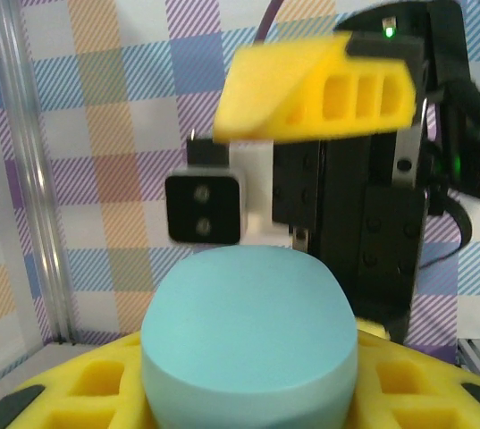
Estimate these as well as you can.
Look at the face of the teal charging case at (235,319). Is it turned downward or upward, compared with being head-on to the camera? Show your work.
Normal (right, down, forward): (-0.04, -0.93, -0.36)
Result: Upward.

